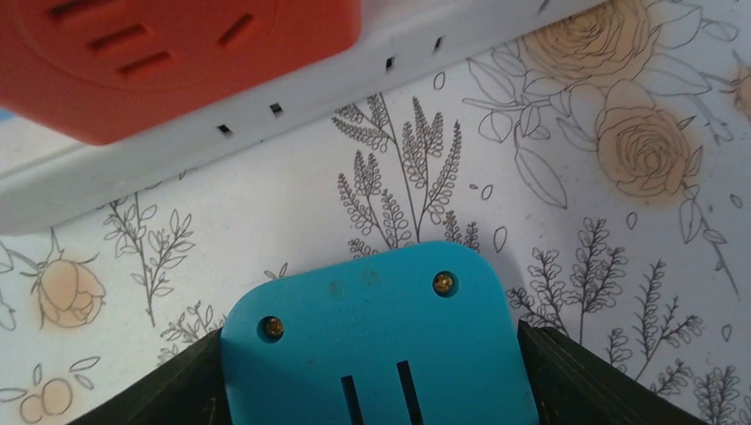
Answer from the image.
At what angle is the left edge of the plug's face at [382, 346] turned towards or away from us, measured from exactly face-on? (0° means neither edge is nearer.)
towards by 1 degree
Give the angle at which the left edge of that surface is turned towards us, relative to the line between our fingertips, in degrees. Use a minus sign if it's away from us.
2
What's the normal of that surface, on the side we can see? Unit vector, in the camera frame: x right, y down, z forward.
(-0.01, -0.17, -0.98)
